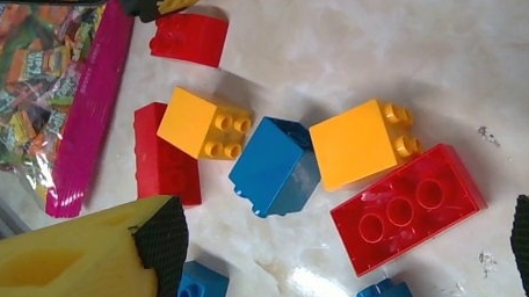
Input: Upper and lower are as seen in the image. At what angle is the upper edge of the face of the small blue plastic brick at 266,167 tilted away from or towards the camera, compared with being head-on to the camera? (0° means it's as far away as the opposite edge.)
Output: 2° away
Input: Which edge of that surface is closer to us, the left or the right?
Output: right
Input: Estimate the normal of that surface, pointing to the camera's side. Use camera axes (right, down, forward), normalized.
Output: (-0.62, -0.06, -0.78)
